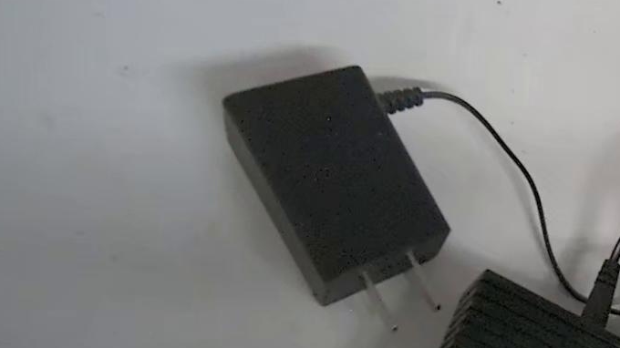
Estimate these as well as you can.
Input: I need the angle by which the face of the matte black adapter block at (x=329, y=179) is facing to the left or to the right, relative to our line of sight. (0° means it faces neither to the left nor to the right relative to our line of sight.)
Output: 3 degrees to the right
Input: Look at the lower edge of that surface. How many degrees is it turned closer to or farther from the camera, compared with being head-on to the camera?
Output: 24 degrees closer to the camera
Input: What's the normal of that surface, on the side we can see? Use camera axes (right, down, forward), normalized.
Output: [0.02, -0.41, -0.91]
